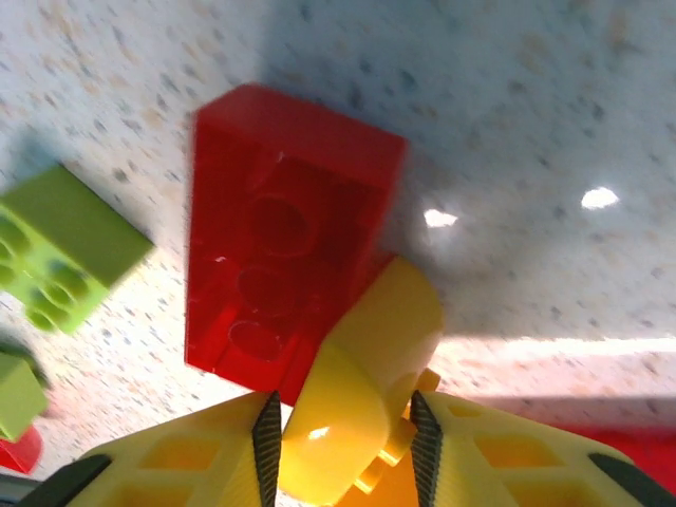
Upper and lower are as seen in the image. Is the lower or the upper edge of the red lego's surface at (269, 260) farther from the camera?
the lower edge
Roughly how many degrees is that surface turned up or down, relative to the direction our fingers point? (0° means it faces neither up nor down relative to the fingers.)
down by 9°
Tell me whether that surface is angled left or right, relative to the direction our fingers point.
left
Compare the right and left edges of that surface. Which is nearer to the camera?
the right edge
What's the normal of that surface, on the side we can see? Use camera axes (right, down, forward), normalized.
x=-0.23, y=0.56, z=-0.79
